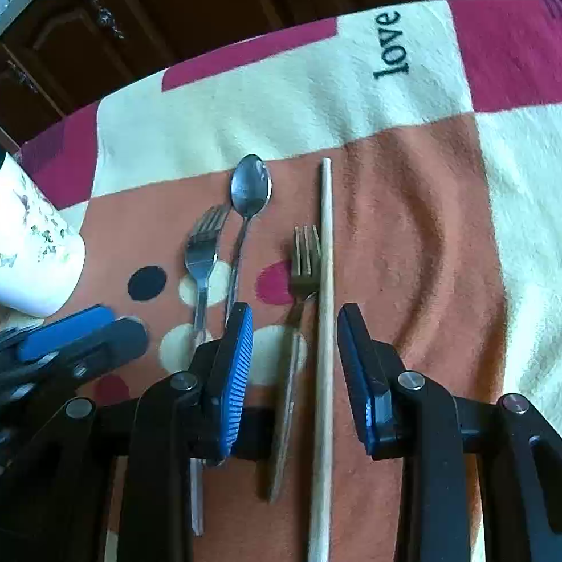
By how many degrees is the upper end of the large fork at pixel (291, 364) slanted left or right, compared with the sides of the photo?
8 degrees right
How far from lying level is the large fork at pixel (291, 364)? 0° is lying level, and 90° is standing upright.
0 degrees
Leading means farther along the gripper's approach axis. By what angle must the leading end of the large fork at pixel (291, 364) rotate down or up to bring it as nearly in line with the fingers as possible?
Turn it 43 degrees down
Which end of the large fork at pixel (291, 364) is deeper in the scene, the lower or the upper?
Upper
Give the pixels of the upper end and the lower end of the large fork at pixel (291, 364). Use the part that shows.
(309, 224) and (270, 502)
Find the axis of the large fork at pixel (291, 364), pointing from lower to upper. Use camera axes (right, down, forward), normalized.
(0.14, -0.91, 0.39)
